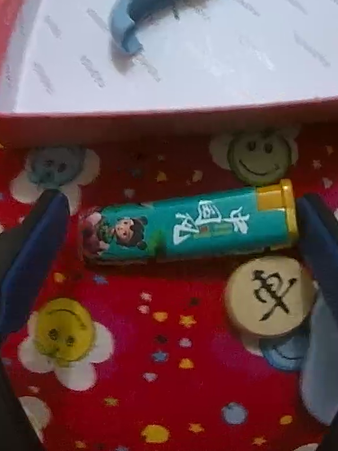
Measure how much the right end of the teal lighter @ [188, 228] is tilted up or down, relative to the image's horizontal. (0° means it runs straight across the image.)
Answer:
up by 7°
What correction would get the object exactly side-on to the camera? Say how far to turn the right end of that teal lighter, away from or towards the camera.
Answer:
turn it away from the camera by 9°
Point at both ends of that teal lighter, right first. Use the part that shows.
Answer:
[296, 211] and [80, 238]
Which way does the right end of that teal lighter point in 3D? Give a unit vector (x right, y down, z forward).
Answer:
x=0.97, y=-0.11, z=-0.19
